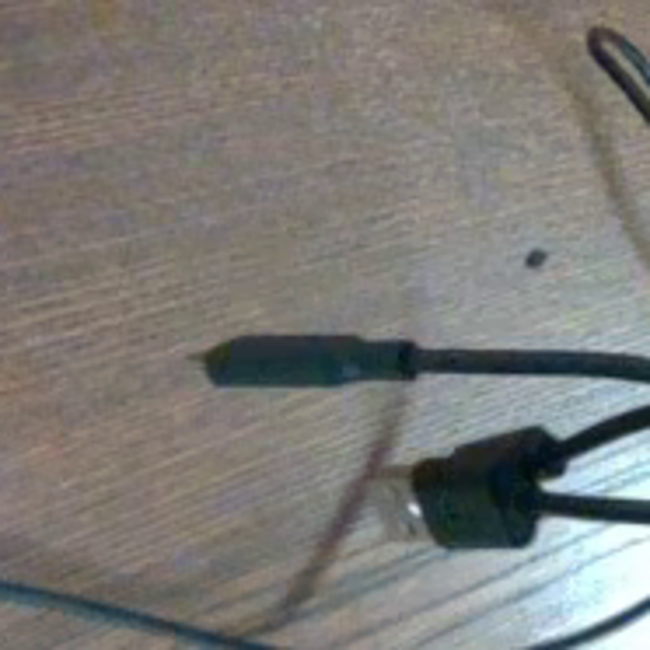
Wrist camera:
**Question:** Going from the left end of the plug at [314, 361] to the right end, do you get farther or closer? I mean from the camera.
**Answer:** farther

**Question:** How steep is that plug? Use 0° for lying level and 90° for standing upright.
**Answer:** 0°

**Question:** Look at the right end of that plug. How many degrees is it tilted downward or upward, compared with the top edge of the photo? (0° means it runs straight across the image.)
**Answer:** up by 1°

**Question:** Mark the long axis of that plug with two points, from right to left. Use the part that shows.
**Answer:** [418, 359] and [203, 363]

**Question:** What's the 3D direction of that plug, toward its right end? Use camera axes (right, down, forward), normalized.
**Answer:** (0.95, -0.05, 0.32)

